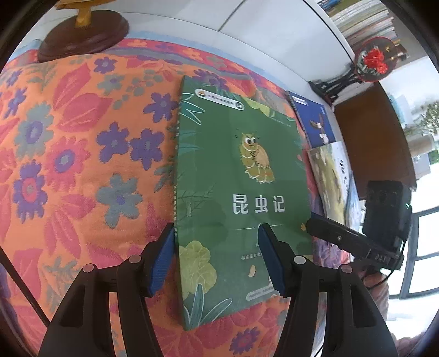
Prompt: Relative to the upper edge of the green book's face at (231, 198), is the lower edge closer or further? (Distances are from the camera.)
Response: Closer.

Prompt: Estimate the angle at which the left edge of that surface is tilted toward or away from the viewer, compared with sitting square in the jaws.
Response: 28 degrees toward.

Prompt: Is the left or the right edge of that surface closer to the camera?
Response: Left.

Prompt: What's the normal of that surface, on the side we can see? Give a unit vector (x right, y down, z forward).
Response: (0.48, -0.22, -0.85)

